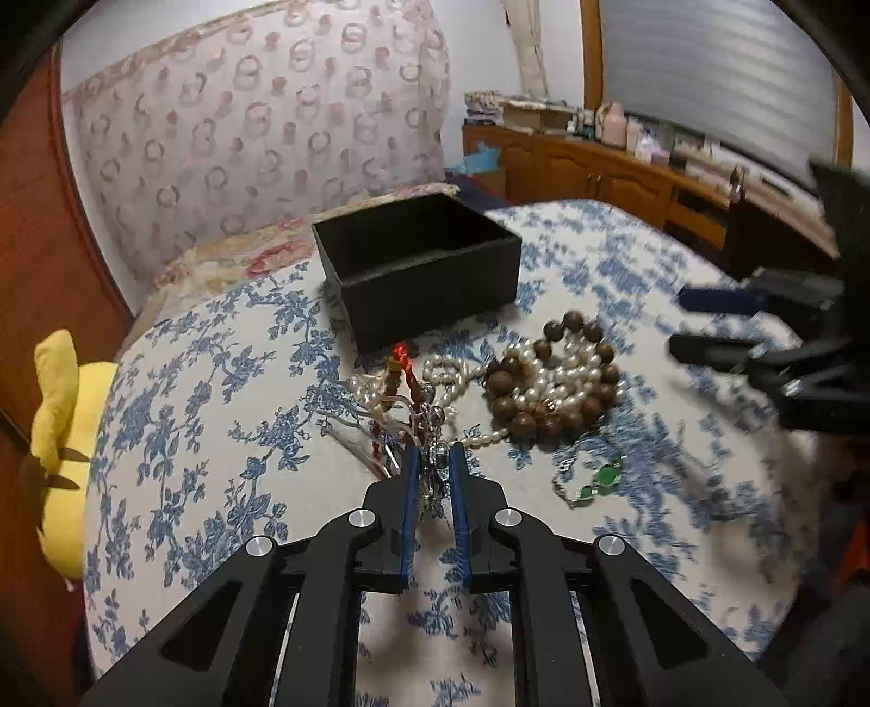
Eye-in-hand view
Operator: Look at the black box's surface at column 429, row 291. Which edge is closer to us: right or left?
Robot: left
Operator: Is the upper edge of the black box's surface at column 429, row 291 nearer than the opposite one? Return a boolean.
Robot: true
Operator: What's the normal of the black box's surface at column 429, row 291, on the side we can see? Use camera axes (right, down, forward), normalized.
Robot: [0.42, 0.63, -0.65]
